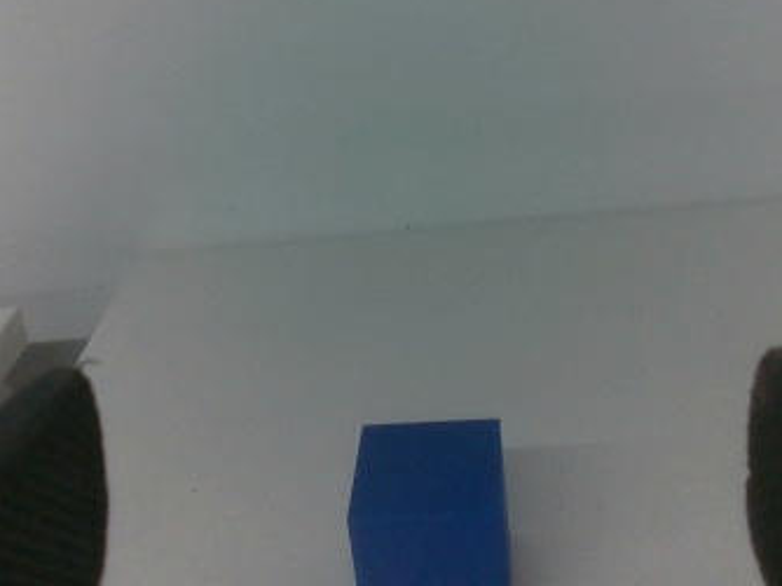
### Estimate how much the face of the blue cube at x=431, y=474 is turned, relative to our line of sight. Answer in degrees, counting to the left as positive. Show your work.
Normal (right, down, forward): x=-0.13, y=-0.86, z=-0.50
Result: 10

